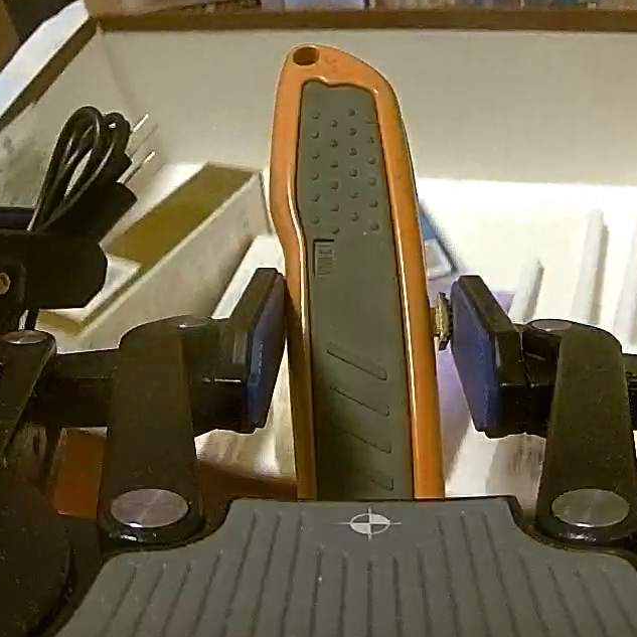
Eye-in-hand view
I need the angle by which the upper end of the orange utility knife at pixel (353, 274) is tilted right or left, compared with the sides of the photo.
6 degrees left
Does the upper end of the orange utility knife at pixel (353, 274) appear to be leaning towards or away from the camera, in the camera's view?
Away
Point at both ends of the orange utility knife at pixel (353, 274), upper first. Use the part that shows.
(331, 43) and (377, 503)
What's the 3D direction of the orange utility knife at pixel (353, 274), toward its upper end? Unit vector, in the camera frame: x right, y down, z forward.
[-0.07, -0.92, 0.37]
